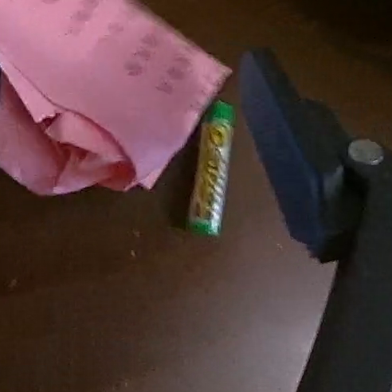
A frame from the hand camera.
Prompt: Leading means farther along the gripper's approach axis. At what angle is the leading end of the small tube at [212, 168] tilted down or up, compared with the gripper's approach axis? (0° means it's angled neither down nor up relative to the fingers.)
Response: up by 41°

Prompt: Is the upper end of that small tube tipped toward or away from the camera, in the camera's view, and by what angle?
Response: away by 7°

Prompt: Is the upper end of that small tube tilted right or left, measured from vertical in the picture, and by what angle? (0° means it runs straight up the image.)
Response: right by 8°

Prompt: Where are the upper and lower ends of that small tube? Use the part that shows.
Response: [220, 99] and [202, 235]

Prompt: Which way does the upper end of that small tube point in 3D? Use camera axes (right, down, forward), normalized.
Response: x=0.13, y=-0.99, z=0.06

